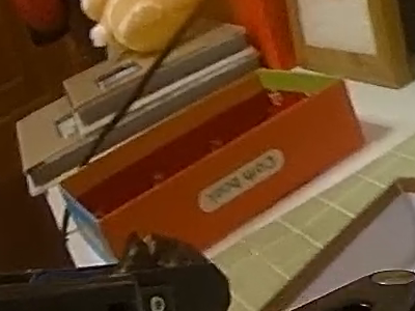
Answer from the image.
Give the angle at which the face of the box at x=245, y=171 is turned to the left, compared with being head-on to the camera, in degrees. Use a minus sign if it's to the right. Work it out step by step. Normal (right, down, forward): x=0.36, y=0.10, z=-0.93
Result: -24
